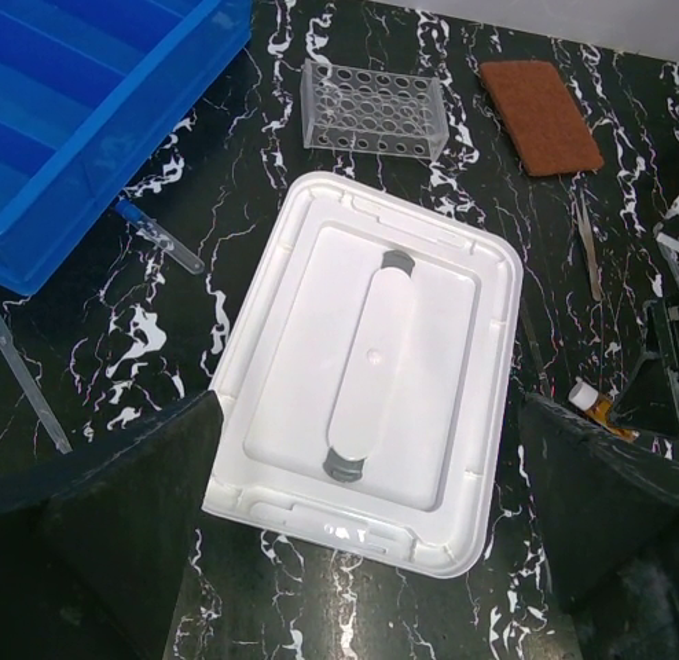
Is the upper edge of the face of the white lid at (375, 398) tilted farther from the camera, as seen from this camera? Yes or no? yes
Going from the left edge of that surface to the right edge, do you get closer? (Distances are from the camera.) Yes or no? no
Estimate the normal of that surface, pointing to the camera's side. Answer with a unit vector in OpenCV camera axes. x=0.19, y=-0.40, z=-0.90
